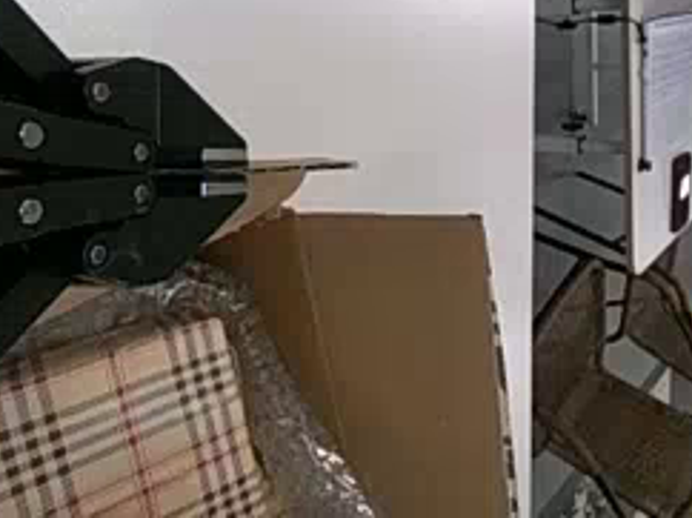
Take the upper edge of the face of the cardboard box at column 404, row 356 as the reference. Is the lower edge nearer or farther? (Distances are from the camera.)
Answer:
Farther
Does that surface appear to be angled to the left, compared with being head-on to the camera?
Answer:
Yes
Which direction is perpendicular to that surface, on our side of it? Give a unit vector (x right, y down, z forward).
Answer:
x=-0.42, y=0.33, z=-0.84
